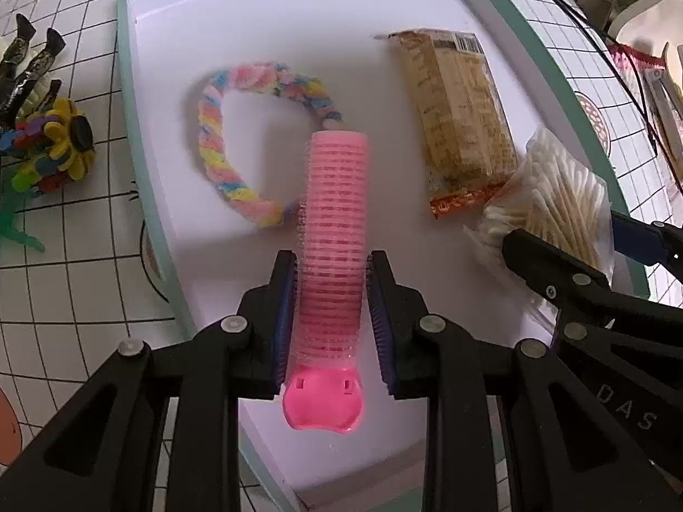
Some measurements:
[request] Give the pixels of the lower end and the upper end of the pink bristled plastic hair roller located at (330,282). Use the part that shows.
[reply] (319,431) and (340,130)
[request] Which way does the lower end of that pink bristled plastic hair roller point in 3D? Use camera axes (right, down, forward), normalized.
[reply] (-0.07, 0.98, 0.19)
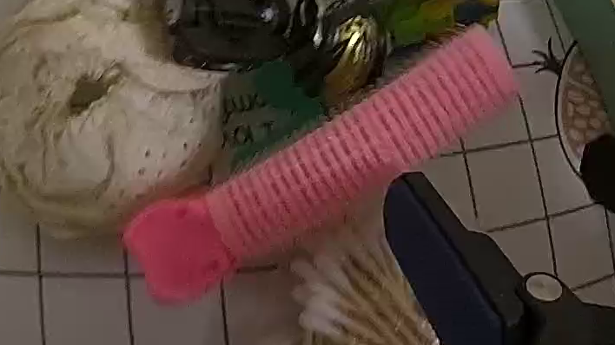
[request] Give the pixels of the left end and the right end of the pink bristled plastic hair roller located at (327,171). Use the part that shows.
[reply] (139,272) and (503,52)
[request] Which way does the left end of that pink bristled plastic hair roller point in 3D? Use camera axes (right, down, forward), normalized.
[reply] (-0.85, 0.51, 0.12)
